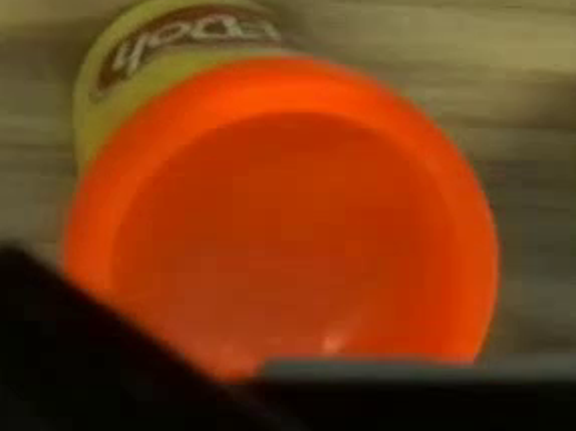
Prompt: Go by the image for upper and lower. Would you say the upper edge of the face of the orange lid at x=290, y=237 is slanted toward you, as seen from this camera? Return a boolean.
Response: True

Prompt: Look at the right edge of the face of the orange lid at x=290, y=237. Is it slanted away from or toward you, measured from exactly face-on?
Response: Away

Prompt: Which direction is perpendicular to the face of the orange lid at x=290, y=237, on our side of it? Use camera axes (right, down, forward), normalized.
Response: (0.24, 0.41, -0.88)

